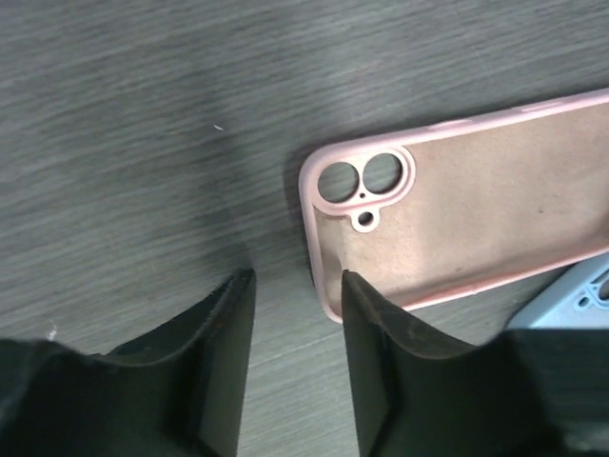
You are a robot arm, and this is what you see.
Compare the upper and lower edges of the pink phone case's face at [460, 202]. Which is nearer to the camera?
upper
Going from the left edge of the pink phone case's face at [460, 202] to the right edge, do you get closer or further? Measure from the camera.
further
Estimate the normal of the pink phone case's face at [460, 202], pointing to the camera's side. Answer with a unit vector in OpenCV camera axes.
[0.21, 0.41, -0.89]
